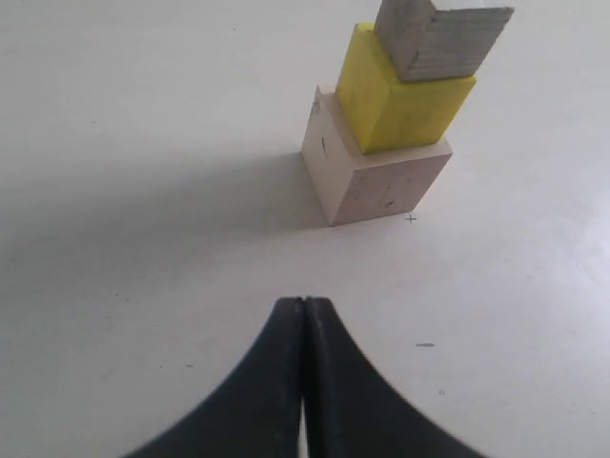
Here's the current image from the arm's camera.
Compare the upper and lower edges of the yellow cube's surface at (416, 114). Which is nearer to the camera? Upper
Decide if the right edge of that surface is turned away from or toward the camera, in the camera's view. Away
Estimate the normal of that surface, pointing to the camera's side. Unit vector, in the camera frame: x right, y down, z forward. [0.29, 0.85, -0.43]
